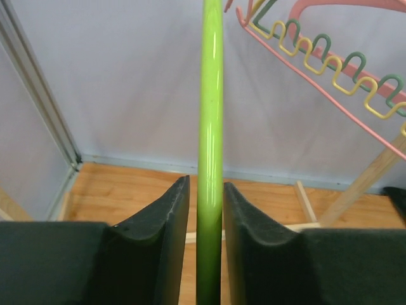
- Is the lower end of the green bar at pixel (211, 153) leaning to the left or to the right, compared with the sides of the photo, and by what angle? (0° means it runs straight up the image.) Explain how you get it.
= Ends: lower (208, 304); upper (213, 0)
Result: left by 1 degree
